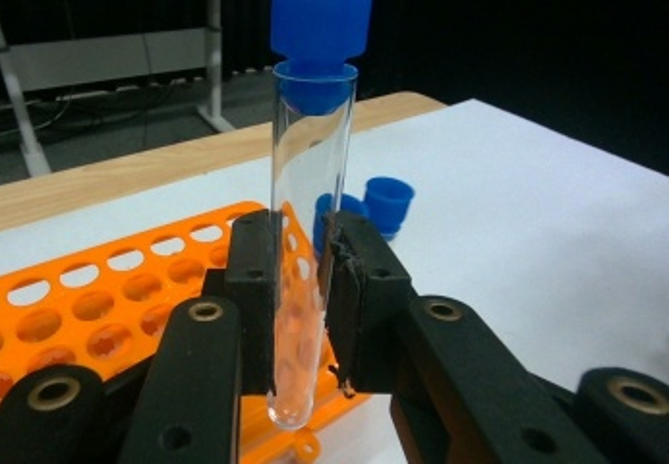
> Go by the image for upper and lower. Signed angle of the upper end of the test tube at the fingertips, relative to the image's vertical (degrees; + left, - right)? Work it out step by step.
Ends: upper column 309, row 63; lower column 291, row 429
Result: -3
